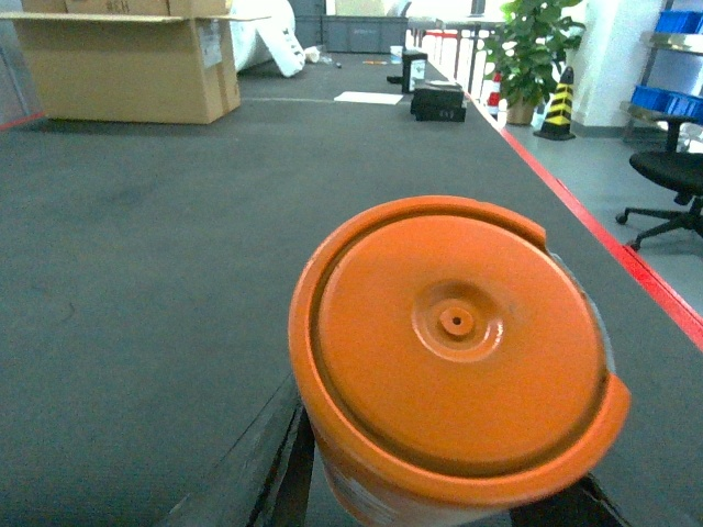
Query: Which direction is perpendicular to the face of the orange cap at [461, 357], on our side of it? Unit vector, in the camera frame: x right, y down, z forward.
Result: [0.00, -0.26, -0.97]
